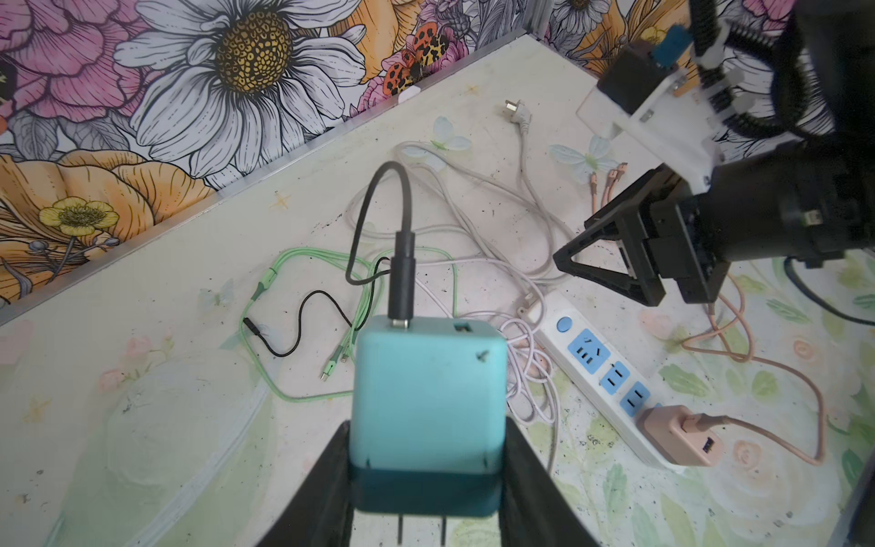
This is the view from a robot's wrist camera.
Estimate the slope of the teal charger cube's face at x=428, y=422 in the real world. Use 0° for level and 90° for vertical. 27°
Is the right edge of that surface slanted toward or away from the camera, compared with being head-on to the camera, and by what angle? 0°
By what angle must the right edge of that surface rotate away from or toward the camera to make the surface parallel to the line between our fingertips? turn it 1° away from the camera
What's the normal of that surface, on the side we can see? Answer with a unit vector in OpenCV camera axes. [0.02, 0.03, -1.00]
